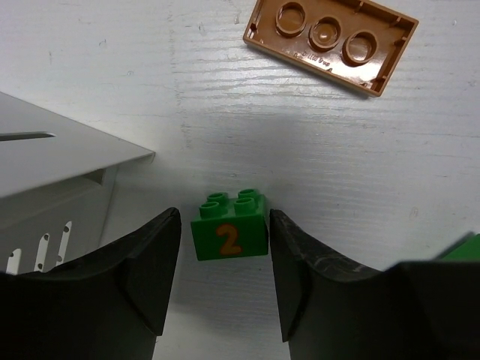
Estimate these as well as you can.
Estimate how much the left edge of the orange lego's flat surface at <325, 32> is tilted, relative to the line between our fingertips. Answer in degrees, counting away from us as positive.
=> 9
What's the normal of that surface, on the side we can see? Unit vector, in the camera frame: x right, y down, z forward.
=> [-0.15, 0.31, -0.94]
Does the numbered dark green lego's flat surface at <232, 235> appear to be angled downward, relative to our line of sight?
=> yes
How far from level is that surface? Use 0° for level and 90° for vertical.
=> 6°
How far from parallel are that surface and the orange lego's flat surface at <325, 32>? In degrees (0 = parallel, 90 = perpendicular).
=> 5°
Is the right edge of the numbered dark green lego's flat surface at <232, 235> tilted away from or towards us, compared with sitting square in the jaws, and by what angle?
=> towards by 4°
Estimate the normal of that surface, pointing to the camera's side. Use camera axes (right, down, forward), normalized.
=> [-0.06, 0.31, -0.95]
